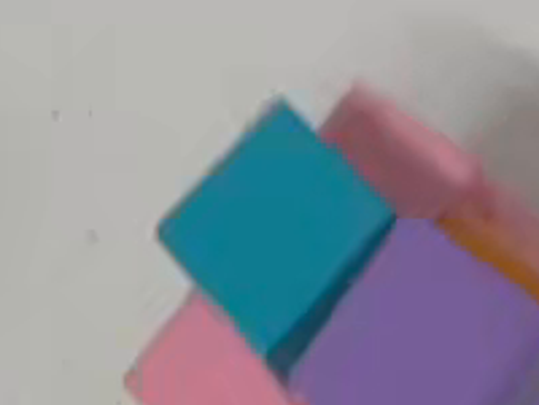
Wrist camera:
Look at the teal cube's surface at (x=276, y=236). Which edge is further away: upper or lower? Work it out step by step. Normal (right, down, forward): [-0.23, -0.52, -0.82]
Result: upper
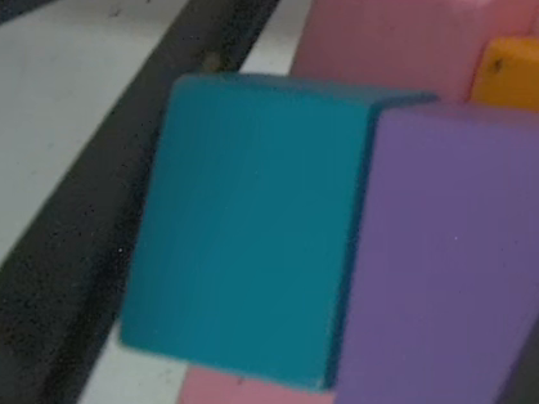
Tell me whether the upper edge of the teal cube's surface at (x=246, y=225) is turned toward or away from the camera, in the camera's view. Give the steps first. Normal (right, down, forward): [-0.59, 0.14, -0.80]
Result: toward
